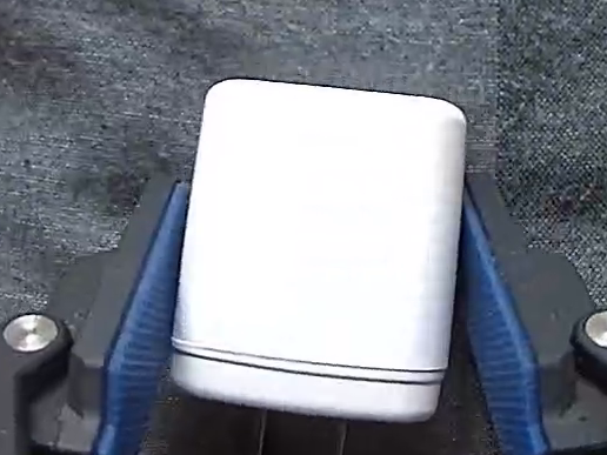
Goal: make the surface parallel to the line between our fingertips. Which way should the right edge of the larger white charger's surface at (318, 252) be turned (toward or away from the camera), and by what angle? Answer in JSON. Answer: {"turn": "away", "degrees": 3}
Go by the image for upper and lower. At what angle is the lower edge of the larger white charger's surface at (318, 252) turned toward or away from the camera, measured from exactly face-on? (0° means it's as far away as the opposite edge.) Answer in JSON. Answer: {"direction": "toward", "degrees": 1}
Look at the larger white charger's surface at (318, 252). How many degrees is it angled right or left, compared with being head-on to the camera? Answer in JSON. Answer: {"direction": "left", "degrees": 3}
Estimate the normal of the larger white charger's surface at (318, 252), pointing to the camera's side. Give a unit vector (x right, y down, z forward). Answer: x=-0.08, y=-0.05, z=-1.00
